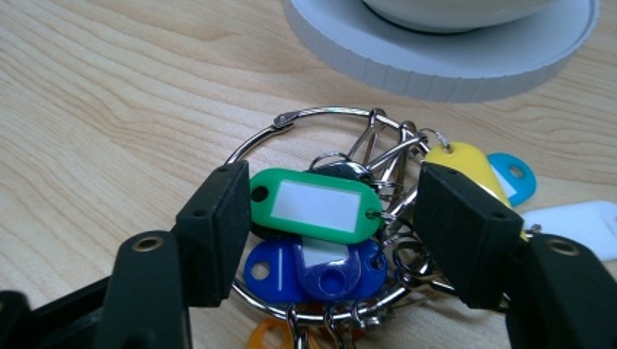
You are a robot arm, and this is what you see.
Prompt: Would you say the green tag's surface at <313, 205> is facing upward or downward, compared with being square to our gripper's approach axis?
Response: up

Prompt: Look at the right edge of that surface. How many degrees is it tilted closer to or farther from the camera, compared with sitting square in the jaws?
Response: closer by 6 degrees

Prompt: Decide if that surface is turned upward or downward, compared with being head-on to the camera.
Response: up

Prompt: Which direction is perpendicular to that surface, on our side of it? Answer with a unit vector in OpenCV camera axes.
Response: x=-0.10, y=-0.42, z=-0.90

